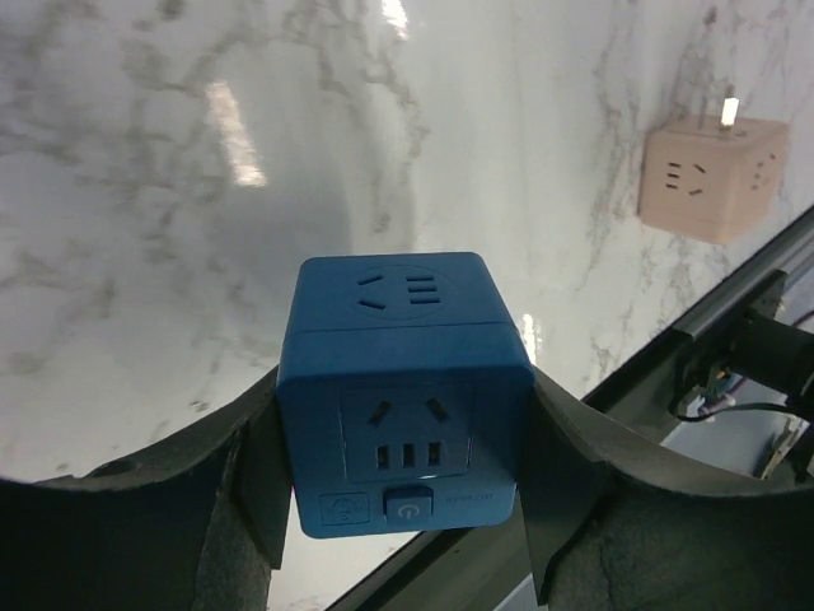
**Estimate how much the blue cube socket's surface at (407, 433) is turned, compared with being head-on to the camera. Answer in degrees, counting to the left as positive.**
-9

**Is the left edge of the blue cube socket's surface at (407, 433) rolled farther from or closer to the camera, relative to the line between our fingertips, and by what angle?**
closer by 7°

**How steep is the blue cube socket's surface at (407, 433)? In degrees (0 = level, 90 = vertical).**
29°

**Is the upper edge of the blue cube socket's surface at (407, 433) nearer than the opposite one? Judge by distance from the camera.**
yes

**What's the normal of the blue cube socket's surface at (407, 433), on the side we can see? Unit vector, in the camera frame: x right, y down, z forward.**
x=0.11, y=0.47, z=-0.87

